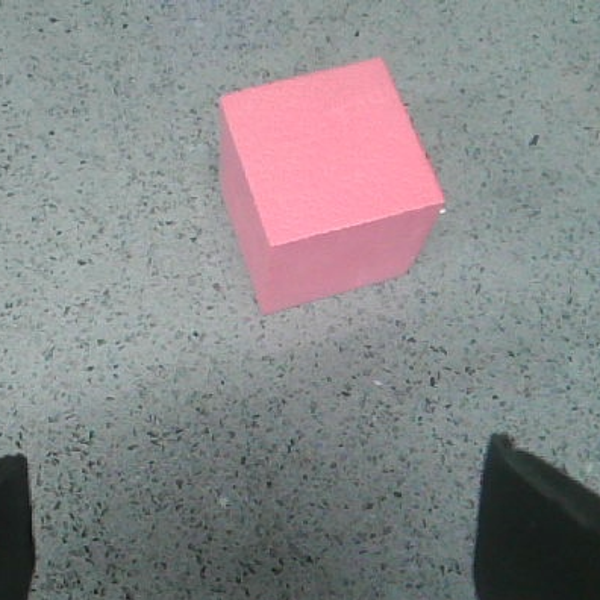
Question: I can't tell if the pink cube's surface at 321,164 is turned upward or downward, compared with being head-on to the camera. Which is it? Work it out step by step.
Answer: Normal (right, down, forward): (0.09, -0.37, -0.92)
Result: upward

